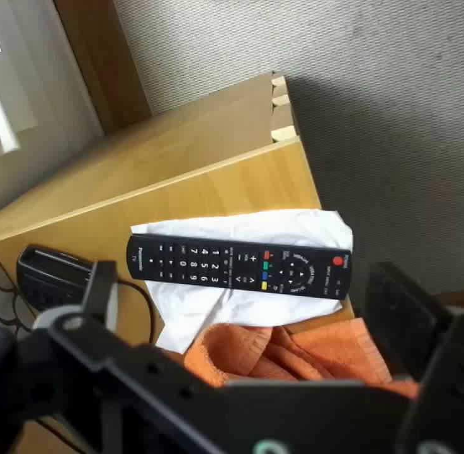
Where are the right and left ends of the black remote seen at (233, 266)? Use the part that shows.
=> (350, 279) and (126, 254)
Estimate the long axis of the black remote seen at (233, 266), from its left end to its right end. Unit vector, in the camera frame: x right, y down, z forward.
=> [0.99, 0.09, -0.12]
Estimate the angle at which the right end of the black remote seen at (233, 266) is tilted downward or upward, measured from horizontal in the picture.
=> Downward by 7 degrees.
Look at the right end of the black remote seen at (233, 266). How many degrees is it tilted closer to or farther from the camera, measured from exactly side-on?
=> Closer to the camera by 6 degrees.
